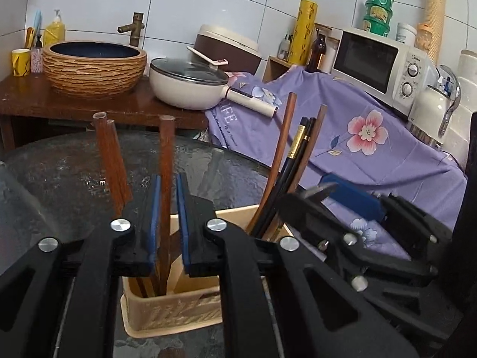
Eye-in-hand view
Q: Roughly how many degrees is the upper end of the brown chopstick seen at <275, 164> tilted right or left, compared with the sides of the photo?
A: right by 17°
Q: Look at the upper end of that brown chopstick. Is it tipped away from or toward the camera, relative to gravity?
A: away
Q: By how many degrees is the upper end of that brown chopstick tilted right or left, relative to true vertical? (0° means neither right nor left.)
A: left by 9°
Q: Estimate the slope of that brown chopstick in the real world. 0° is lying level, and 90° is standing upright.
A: 63°
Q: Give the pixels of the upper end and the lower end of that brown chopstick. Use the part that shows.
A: <293, 92> and <250, 233>
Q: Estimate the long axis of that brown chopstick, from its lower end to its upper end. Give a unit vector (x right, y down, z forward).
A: [0.31, -0.94, -0.13]
